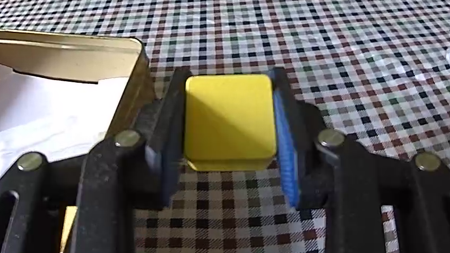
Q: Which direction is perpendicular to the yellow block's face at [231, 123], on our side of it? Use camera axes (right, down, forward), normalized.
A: x=-0.05, y=-0.20, z=-0.98
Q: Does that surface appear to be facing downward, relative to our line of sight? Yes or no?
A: no
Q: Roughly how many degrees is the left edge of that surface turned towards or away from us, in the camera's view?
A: 2 degrees away
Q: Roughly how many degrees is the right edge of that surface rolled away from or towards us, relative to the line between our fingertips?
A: 3 degrees towards
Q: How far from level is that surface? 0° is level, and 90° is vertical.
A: 27 degrees
